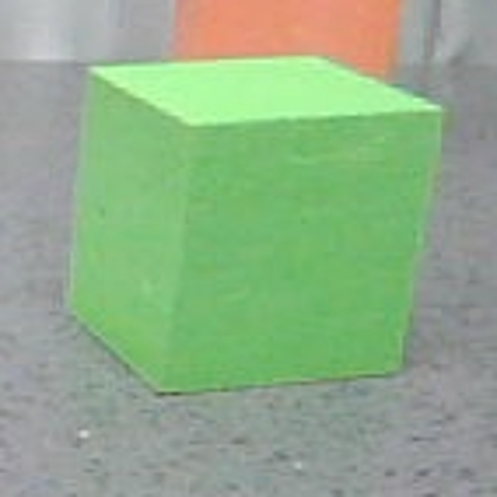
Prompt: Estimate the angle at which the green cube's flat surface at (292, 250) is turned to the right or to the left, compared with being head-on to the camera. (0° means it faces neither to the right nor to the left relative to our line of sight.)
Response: To the right by 28 degrees

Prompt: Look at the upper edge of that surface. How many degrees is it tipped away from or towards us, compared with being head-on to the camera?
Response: Towards us by 20 degrees

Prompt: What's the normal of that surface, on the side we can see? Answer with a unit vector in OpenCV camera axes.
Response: (0.43, 0.30, -0.85)

